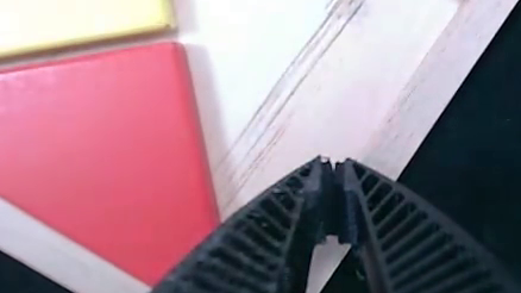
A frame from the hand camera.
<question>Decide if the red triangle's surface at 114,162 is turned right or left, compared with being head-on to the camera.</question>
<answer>left</answer>
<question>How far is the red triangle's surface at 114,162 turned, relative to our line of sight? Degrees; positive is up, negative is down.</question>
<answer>-10</answer>
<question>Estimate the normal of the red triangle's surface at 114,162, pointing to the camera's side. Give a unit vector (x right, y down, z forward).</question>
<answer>x=-0.09, y=0.14, z=-0.99</answer>
